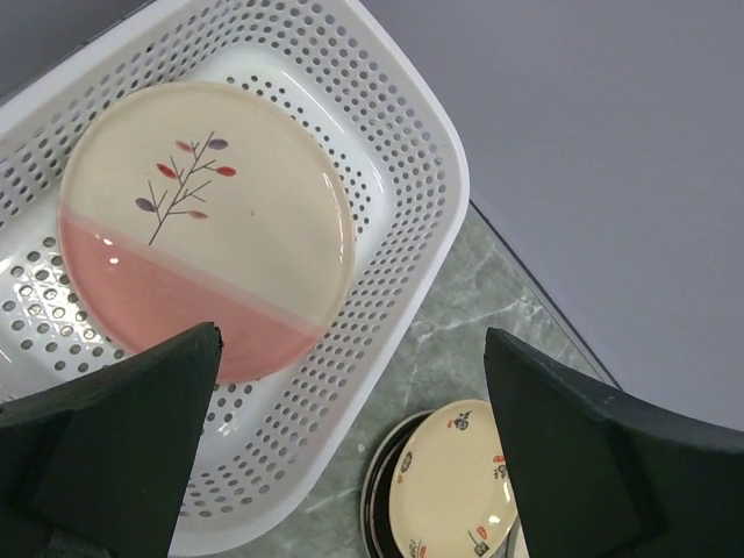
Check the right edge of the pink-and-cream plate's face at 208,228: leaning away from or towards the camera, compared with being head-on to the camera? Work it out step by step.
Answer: Normal (right, down, forward): x=0.63, y=-0.07, z=-0.78
Result: away from the camera
